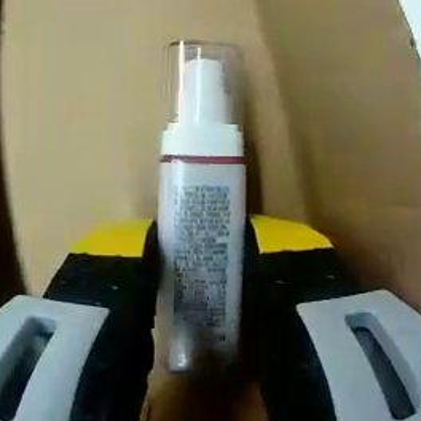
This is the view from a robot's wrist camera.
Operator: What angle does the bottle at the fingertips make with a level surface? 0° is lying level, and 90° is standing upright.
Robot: 7 degrees
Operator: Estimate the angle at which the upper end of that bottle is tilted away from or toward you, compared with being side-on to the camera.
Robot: 1 degree toward
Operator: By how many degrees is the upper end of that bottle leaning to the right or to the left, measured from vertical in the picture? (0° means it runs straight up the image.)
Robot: 0 degrees
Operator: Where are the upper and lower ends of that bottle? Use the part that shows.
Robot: (203, 42) and (202, 372)
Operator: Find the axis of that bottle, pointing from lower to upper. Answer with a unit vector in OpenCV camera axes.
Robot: x=0.00, y=-1.00, z=-0.02
